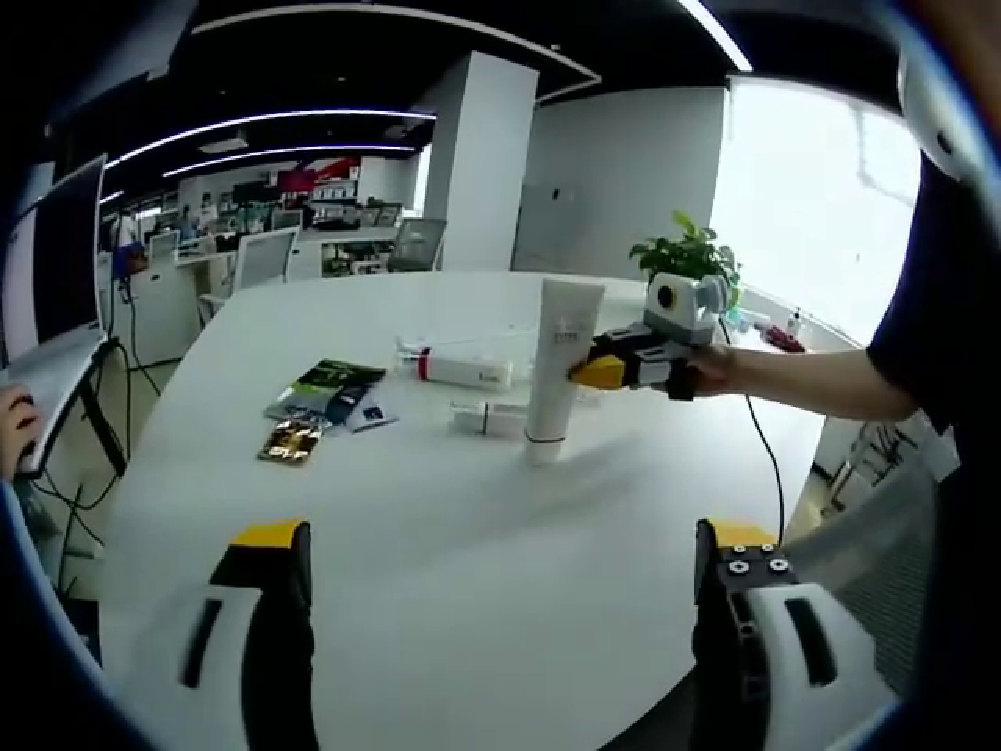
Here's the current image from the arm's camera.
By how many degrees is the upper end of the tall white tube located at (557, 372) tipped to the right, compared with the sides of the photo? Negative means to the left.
11
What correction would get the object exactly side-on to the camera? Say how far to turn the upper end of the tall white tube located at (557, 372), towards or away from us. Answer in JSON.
{"turn": "away", "degrees": 27}
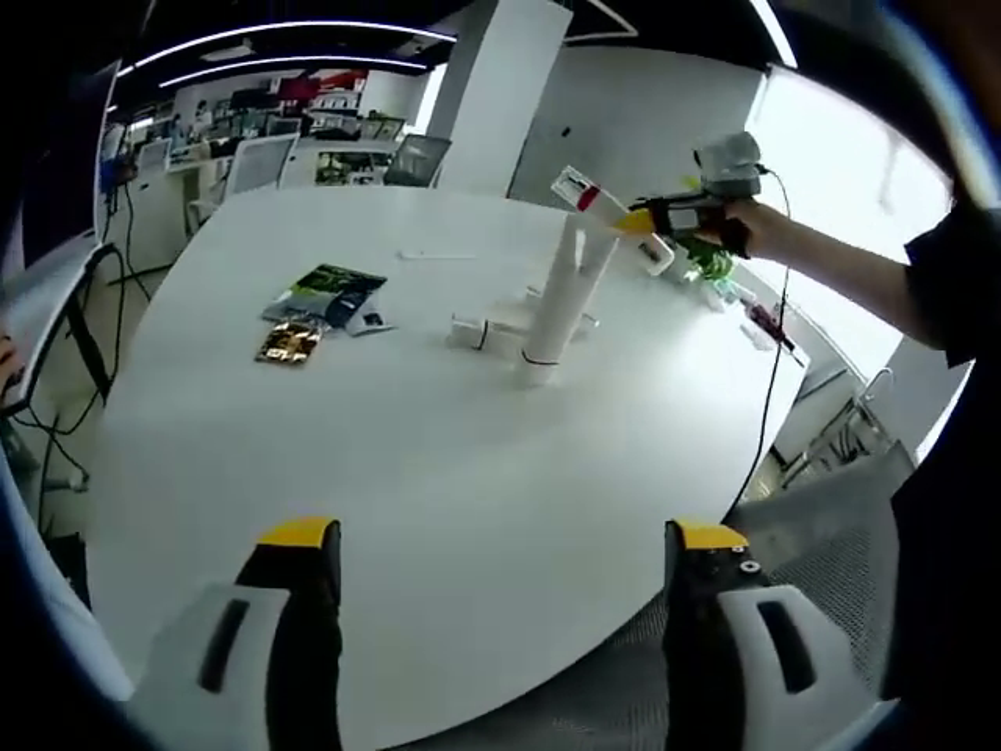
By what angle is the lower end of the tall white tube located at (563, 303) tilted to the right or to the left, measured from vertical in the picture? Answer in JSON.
{"direction": "left", "degrees": 24}
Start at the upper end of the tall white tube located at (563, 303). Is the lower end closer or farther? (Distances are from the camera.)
Farther.
